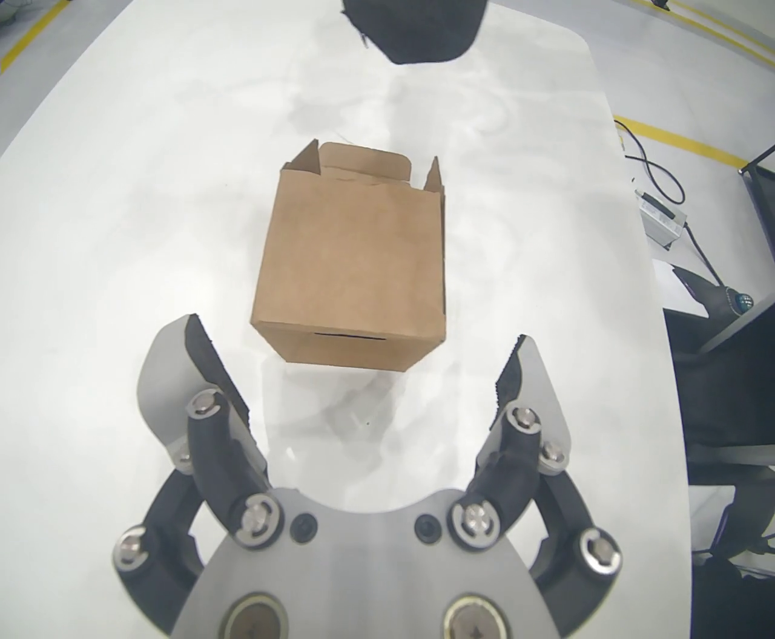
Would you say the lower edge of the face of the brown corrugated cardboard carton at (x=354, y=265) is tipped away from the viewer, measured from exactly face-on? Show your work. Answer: Normal (right, down, forward): x=0.15, y=-0.32, z=-0.93
Result: No
